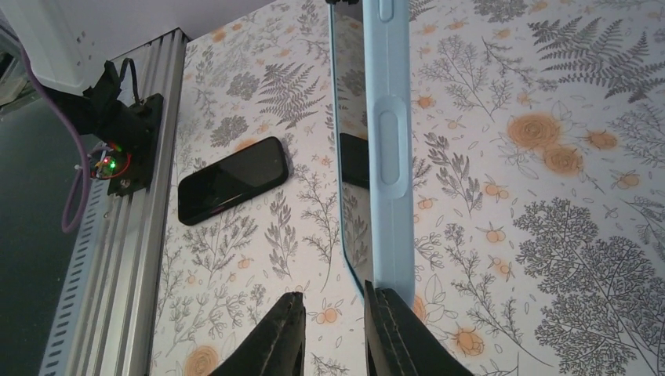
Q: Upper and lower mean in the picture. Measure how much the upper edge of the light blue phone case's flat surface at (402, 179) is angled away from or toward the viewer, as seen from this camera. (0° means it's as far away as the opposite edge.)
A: Toward by 5°.
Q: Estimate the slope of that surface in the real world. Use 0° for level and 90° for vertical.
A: 46°.
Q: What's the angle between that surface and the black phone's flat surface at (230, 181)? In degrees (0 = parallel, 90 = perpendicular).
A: 45°.
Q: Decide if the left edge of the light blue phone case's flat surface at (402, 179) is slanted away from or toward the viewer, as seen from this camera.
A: Toward.
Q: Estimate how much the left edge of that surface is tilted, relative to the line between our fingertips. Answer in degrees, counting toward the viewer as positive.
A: 11
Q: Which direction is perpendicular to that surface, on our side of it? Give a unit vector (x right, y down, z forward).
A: x=0.15, y=0.10, z=-0.98
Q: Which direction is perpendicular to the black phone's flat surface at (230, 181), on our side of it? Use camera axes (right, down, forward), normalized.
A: x=-0.32, y=-0.48, z=-0.82
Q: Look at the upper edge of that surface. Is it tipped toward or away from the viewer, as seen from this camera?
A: Away.
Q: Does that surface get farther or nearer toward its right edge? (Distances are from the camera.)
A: Nearer.
